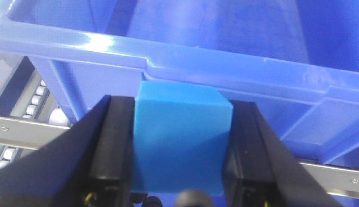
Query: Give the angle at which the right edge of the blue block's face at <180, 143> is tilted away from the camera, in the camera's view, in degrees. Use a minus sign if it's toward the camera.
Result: 6
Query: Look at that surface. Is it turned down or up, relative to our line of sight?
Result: Down
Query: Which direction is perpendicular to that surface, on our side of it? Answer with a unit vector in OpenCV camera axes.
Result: (0.09, 0.40, -0.91)
